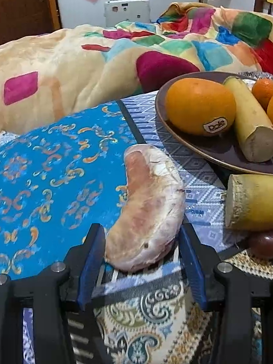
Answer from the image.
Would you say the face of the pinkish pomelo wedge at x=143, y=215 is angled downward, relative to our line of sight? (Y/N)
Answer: N
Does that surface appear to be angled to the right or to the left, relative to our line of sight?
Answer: left
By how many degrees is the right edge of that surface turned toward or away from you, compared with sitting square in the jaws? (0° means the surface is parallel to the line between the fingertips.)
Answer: 28° toward
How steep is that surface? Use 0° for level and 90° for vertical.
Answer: 25°
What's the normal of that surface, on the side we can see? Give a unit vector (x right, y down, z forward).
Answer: (-0.49, -0.53, -0.69)
